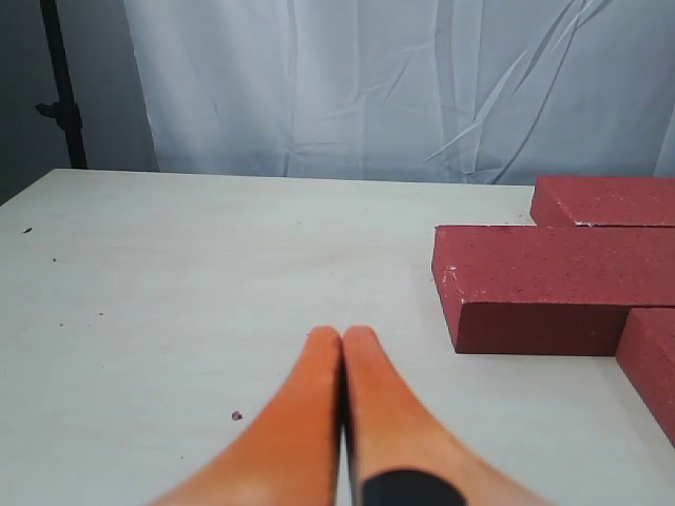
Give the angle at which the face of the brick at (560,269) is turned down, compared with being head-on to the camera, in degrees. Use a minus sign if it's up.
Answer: -59
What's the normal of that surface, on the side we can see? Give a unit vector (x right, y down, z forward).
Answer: (0.02, -0.85, -0.52)
